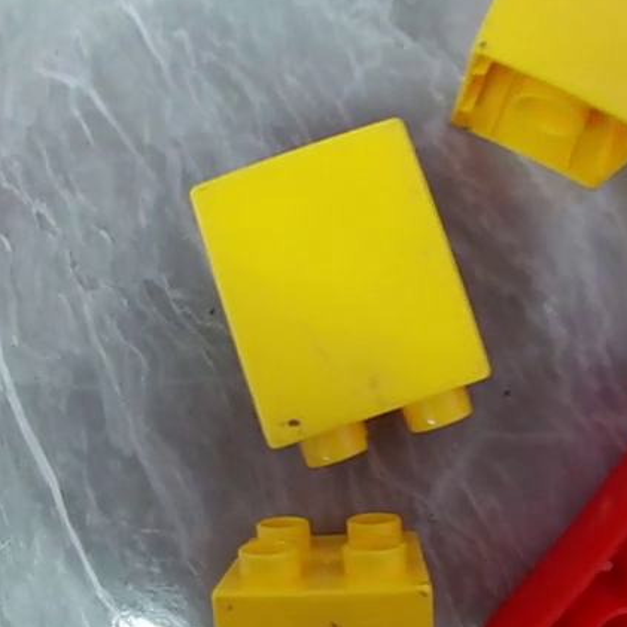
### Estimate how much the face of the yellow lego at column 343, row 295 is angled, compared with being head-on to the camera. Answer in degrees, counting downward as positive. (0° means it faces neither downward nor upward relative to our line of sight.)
-6

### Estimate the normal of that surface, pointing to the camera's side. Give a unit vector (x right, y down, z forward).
x=-0.09, y=-0.07, z=-0.99

